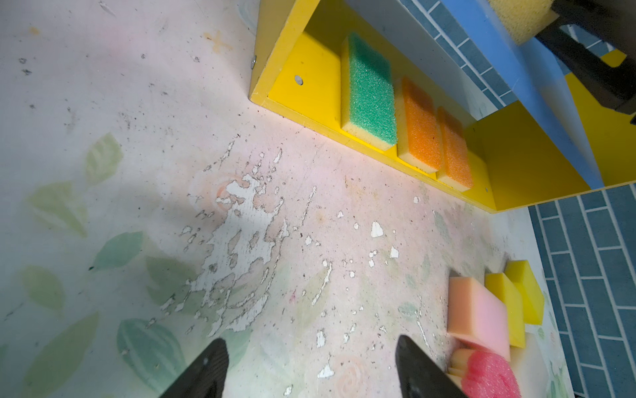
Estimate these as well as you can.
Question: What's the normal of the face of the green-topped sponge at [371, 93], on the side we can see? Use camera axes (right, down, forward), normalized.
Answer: [0.54, -0.29, -0.79]

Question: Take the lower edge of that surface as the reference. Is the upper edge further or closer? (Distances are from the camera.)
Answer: further

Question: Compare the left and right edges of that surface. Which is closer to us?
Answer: left

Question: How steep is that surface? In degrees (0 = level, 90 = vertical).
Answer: 1 deg

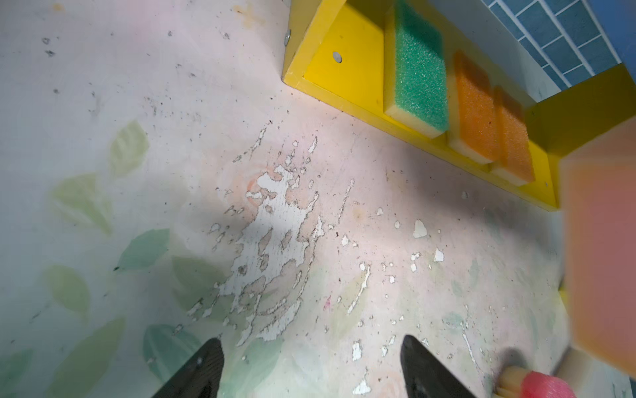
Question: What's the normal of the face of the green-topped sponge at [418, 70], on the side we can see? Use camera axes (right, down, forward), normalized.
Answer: [0.47, -0.23, -0.85]

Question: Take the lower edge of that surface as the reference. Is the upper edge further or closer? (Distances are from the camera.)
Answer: further

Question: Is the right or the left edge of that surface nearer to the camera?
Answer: left

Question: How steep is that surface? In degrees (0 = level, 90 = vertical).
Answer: 1 deg

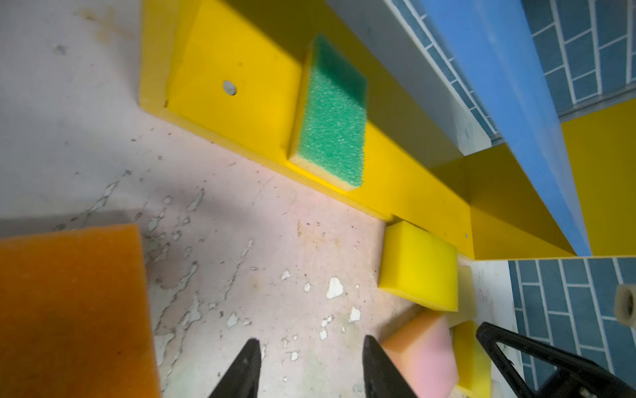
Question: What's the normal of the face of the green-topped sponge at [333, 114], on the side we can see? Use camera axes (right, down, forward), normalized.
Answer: [0.62, -0.22, -0.76]

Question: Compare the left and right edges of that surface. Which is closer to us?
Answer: left

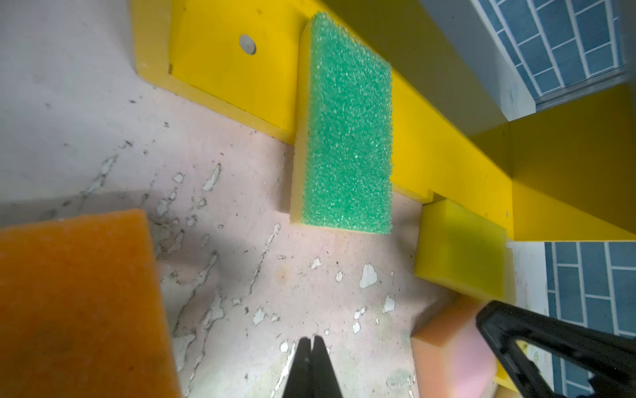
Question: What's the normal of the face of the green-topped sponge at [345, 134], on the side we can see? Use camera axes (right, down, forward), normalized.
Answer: [0.54, -0.15, -0.83]

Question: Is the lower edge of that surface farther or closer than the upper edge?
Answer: closer

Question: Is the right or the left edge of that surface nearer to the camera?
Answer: left

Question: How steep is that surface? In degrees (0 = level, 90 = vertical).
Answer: 4 deg

